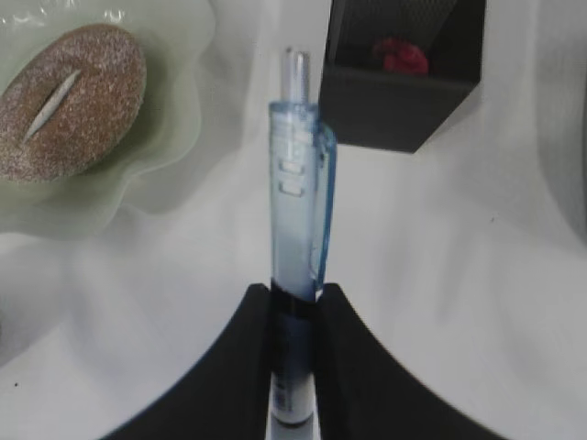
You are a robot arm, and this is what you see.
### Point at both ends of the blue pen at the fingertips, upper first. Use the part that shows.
column 297, row 49 and column 294, row 424

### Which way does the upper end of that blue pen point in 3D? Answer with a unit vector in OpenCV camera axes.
x=0.01, y=-0.96, z=-0.27

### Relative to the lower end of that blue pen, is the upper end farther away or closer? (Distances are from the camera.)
Closer

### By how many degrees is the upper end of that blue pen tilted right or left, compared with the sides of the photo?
0 deg

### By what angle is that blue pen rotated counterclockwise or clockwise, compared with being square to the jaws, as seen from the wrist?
0 deg

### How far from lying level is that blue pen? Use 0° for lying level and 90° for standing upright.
22 deg

